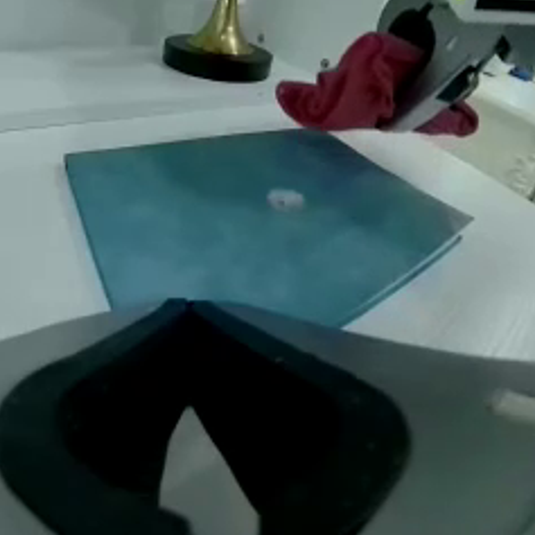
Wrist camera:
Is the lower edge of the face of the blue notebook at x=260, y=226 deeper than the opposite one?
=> no
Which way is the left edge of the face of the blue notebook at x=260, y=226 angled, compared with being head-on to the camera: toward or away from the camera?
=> toward
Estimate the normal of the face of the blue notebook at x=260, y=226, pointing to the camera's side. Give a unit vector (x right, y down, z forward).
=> [0.27, -0.66, -0.71]
